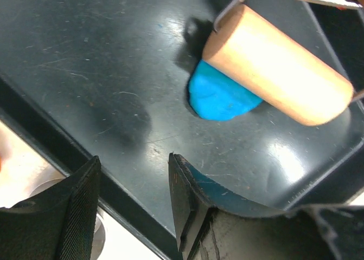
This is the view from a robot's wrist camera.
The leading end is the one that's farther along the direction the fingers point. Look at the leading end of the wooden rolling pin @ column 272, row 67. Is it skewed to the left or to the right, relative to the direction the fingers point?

left

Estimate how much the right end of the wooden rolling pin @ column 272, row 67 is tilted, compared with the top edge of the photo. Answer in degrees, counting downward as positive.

36

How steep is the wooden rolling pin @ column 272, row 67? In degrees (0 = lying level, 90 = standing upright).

4°

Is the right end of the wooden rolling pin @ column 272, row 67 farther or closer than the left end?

farther

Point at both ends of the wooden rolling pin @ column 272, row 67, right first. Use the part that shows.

column 338, row 114 and column 215, row 27

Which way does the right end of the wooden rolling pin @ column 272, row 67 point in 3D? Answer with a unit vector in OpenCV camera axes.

(0.81, 0.48, 0.34)

